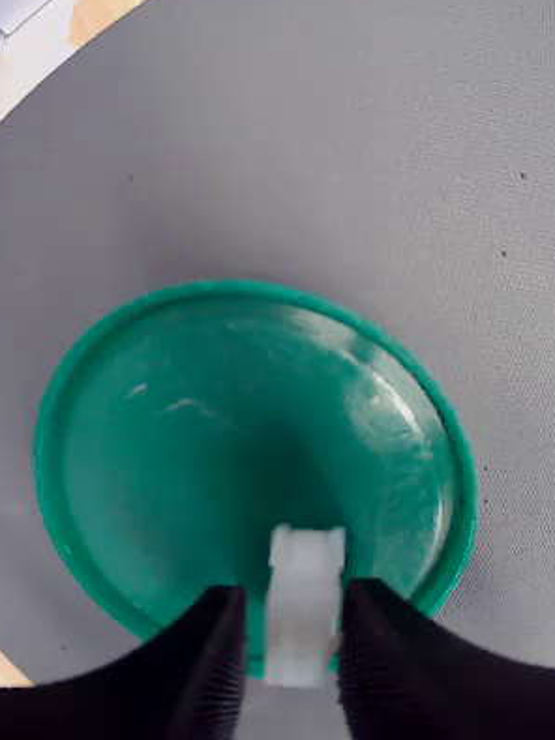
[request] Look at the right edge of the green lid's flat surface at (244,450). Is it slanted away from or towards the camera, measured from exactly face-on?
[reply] Towards
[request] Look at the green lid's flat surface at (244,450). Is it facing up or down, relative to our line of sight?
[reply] Down
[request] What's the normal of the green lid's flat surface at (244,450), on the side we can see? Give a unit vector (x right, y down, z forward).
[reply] [-0.17, 0.14, -0.97]
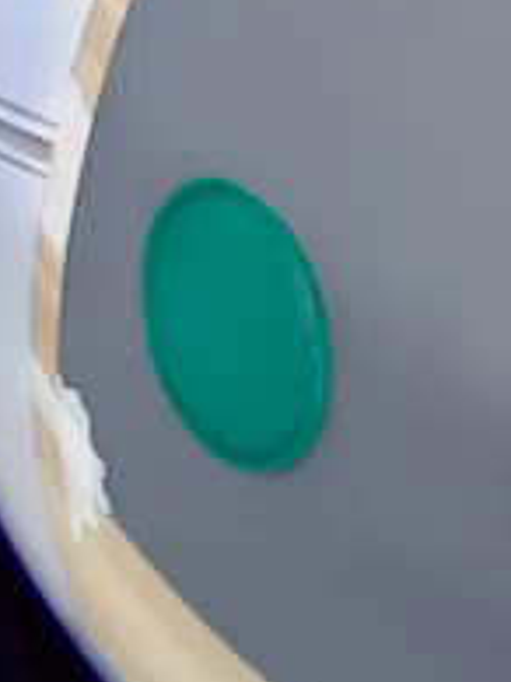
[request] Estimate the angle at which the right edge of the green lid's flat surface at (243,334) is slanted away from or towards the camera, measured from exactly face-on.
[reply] 37° towards
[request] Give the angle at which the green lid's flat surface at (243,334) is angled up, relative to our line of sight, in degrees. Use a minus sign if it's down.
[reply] -1
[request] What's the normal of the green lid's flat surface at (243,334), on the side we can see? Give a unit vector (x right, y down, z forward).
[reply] [-0.59, 0.02, -0.81]
